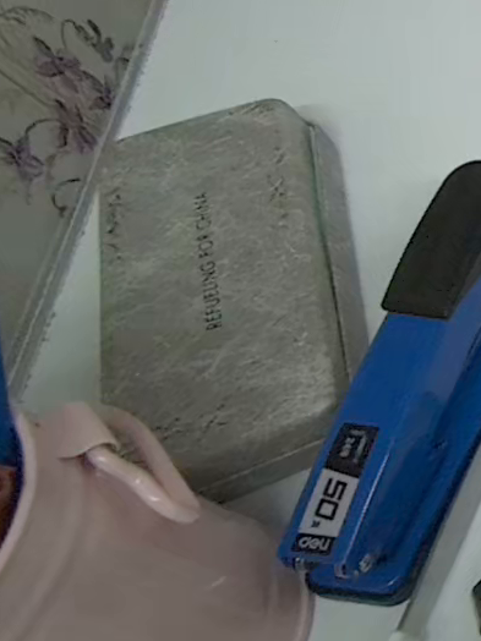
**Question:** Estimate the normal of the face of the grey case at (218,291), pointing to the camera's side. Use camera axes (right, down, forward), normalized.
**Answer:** [-0.45, -0.54, -0.71]

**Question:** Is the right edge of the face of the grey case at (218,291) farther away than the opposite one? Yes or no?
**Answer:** no

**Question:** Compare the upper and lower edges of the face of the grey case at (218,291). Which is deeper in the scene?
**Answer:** upper

